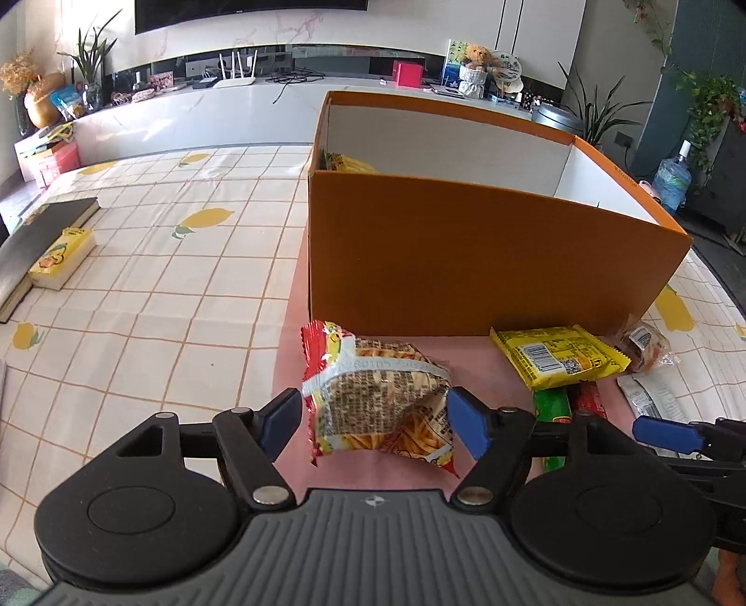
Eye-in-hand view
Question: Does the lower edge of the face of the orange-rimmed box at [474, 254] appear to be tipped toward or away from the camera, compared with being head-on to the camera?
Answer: away from the camera

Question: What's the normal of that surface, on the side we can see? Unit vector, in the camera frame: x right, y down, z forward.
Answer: (0.06, 0.71, -0.70)

